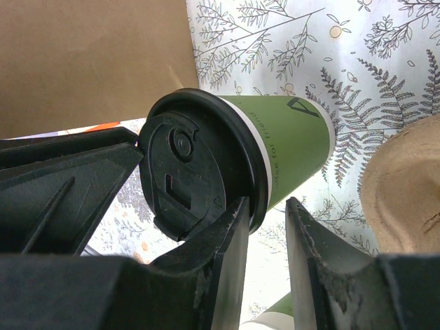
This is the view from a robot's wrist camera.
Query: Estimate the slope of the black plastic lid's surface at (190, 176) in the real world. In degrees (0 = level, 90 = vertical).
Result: 4°
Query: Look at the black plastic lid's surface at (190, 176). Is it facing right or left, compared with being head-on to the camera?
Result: left
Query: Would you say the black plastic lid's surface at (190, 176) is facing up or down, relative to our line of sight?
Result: down
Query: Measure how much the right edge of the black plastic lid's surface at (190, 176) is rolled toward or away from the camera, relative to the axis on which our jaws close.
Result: toward the camera by 35°
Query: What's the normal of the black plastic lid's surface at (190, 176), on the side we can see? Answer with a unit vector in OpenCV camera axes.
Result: [-0.69, 0.31, -0.65]
